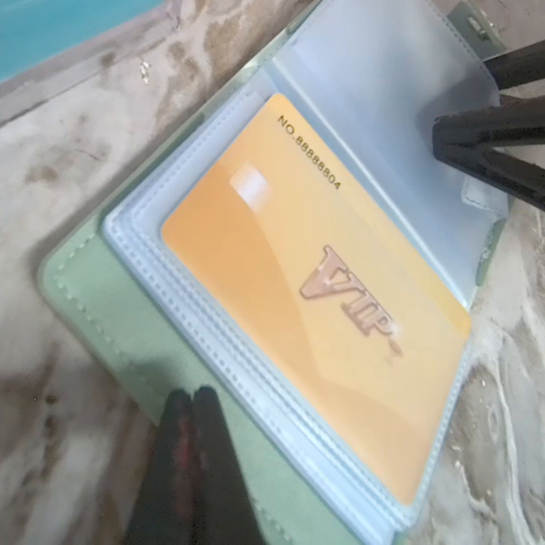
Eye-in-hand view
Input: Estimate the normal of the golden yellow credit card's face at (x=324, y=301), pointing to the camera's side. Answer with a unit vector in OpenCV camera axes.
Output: x=0.56, y=-0.11, z=-0.82
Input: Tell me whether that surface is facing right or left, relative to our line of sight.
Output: right
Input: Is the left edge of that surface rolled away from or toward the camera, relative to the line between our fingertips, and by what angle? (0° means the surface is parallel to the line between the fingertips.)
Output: toward by 24 deg
